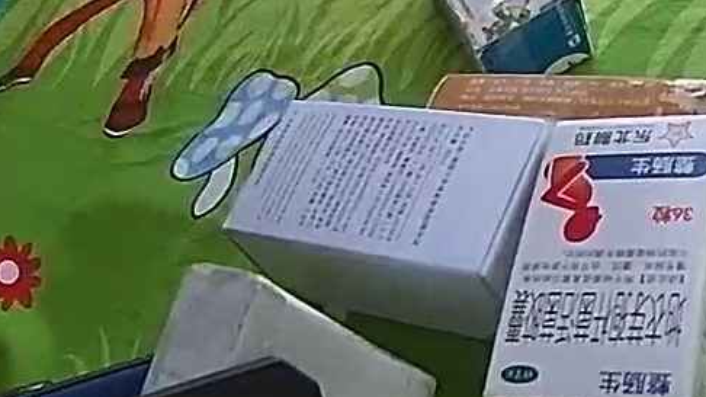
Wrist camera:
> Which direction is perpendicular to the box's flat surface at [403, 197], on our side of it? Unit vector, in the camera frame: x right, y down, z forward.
(-0.47, -0.56, -0.69)
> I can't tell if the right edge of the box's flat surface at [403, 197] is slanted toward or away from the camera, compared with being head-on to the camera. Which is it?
toward
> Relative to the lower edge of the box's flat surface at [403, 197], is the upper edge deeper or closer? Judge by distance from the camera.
deeper
